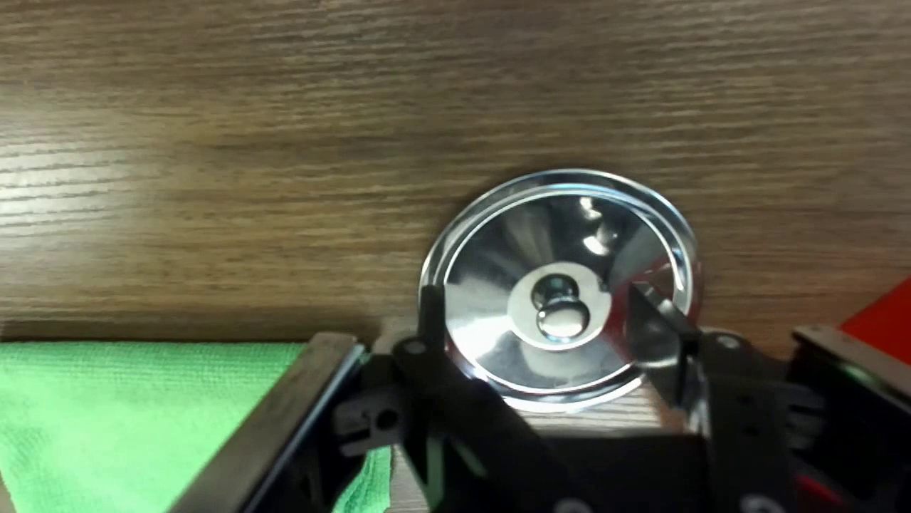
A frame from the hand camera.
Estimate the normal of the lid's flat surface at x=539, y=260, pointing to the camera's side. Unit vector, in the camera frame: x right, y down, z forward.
(-0.01, 0.40, -0.92)

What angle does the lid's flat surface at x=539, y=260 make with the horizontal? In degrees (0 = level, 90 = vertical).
2°.

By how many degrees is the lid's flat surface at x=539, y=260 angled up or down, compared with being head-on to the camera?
24° down.

